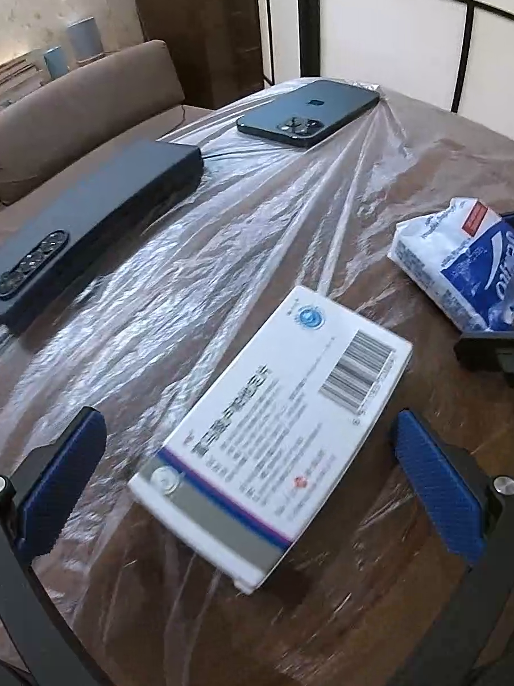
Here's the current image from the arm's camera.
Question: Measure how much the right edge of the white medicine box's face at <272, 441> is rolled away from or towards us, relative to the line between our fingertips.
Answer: 5° towards

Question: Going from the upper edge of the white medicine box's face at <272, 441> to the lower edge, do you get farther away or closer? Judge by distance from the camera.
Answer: closer

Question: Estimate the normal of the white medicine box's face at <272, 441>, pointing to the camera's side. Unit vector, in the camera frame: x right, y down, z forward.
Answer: [-0.05, -0.48, -0.87]

